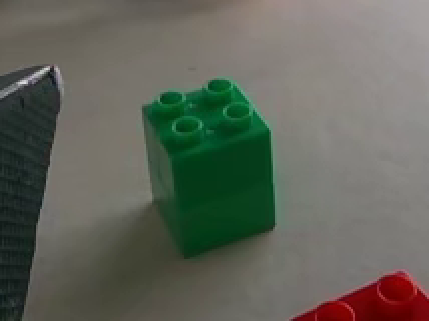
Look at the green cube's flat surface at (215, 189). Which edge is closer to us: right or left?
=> Left
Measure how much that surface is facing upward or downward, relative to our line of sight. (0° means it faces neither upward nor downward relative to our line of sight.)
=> Down by 33 degrees
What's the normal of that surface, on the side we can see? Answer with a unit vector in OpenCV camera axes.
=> x=0.32, y=0.49, z=-0.81
